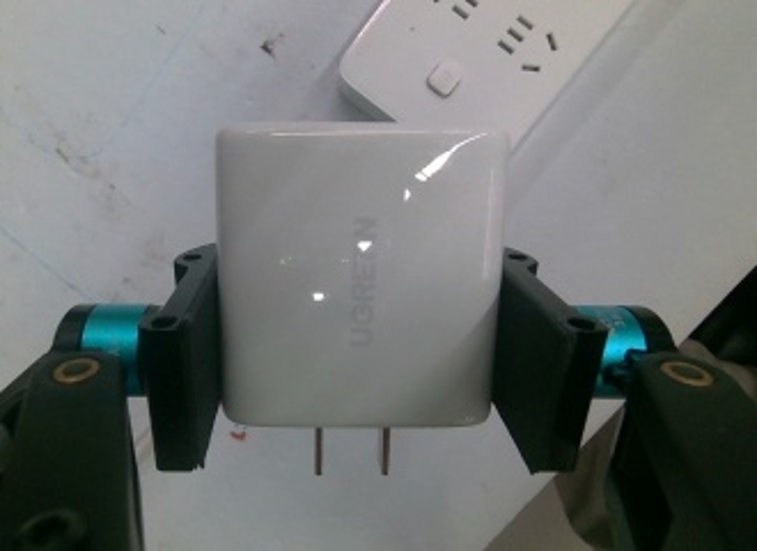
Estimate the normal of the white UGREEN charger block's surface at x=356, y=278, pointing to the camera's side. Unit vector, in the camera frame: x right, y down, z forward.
[0.13, 0.15, -0.98]
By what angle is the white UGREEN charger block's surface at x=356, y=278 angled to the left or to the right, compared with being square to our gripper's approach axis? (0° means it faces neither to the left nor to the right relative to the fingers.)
To the left by 1 deg.
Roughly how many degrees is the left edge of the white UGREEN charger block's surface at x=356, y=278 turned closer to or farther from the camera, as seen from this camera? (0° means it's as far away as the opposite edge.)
Closer to the camera by 5 deg.
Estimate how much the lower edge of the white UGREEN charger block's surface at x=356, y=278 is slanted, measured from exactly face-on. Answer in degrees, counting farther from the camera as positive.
9
